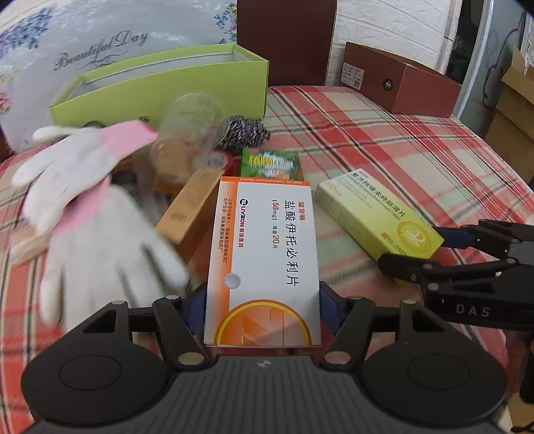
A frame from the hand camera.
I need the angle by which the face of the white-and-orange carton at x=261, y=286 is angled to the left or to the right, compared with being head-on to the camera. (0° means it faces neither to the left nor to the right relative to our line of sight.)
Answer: 1 deg to the right
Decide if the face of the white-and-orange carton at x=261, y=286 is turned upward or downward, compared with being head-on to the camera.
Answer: Upward
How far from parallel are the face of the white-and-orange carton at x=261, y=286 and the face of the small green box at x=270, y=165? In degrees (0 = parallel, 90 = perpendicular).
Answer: 13 deg
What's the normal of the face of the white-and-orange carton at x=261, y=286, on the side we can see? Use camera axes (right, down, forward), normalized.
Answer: [0.04, -0.49, -0.87]
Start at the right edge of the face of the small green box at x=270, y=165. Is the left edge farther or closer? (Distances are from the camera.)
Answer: Closer
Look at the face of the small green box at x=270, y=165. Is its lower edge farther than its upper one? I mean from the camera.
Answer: No
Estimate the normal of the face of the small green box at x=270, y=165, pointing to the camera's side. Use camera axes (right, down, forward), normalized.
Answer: [0.12, -0.66, -0.74]
